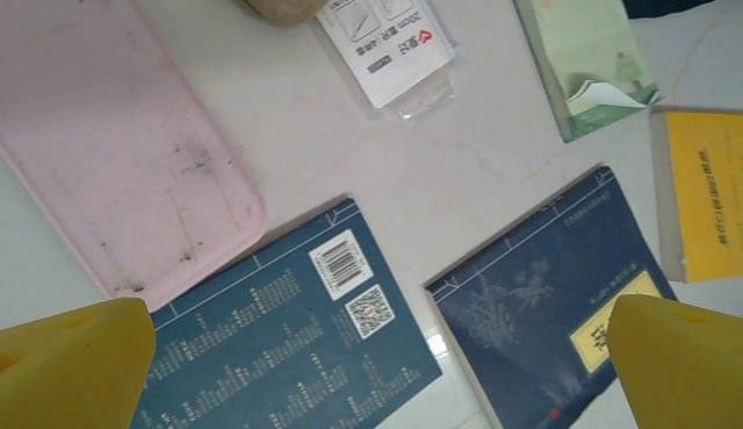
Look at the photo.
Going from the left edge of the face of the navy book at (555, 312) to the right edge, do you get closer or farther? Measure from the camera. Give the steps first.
Normal (right, down, forward): [0.31, -0.05, -0.95]
Result: farther

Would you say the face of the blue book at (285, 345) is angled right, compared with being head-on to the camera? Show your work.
Normal (right, down, forward): [0.36, 0.00, -0.93]
Result: yes

